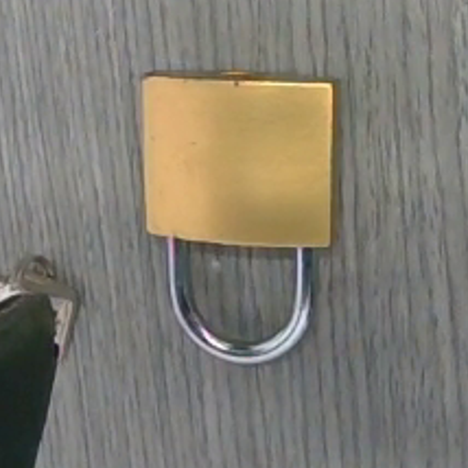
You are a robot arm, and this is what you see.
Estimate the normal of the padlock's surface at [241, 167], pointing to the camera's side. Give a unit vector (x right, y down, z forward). (-0.28, 0.26, -0.92)
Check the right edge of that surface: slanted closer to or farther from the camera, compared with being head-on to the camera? closer to the camera
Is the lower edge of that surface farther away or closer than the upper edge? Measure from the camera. farther away
